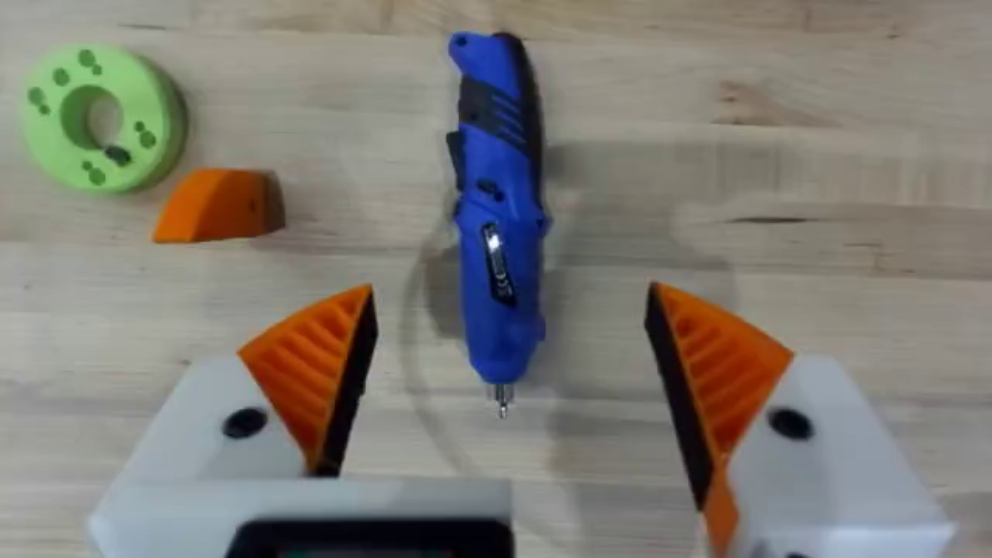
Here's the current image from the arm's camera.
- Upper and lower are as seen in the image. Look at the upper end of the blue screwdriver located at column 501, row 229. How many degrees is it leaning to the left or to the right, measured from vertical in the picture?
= left by 1 deg
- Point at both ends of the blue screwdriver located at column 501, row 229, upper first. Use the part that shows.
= column 497, row 31 and column 504, row 417
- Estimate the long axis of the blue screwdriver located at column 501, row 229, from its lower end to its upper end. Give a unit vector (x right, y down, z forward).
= x=-0.02, y=-1.00, z=-0.06
